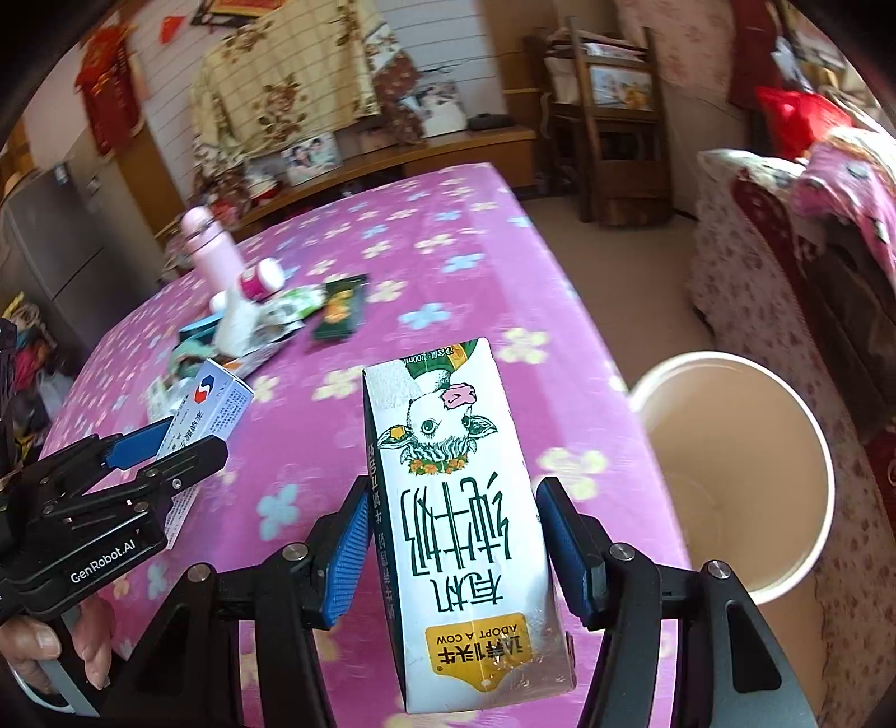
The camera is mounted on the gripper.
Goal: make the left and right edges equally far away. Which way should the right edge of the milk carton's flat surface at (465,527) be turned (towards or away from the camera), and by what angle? Turn it away from the camera by 6 degrees
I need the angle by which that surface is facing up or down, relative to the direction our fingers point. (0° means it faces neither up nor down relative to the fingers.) Up by 44 degrees
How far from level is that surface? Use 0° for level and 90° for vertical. 10 degrees
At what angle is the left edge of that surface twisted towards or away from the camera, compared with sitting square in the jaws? Away from the camera by 9 degrees
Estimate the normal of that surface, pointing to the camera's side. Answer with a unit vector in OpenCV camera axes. (-0.16, -0.57, -0.81)
